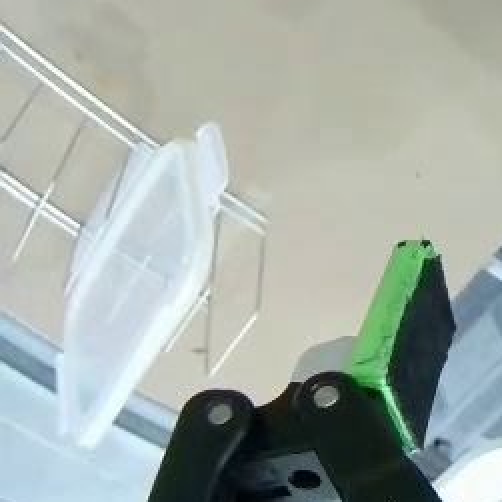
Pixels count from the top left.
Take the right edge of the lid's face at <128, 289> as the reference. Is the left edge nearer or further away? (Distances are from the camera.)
Further away
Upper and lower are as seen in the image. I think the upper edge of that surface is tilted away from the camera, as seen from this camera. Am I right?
Yes
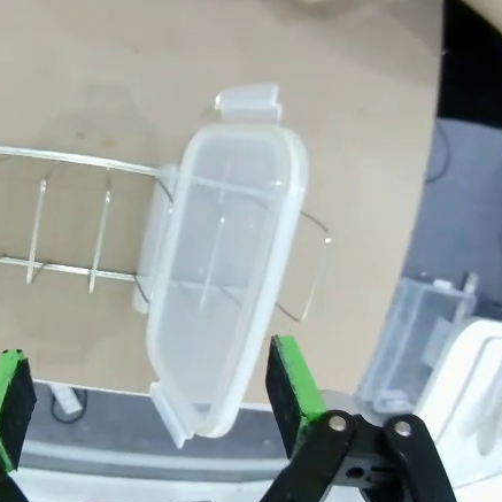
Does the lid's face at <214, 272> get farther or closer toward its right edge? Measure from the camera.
Closer
